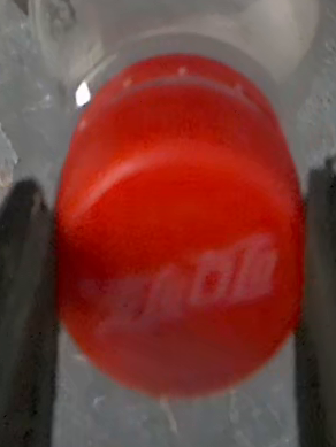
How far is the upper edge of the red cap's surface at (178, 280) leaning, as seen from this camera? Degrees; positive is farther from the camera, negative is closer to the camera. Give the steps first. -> Normal (right, down, forward): x=0.00, y=0.60, z=-0.80
Result: -40
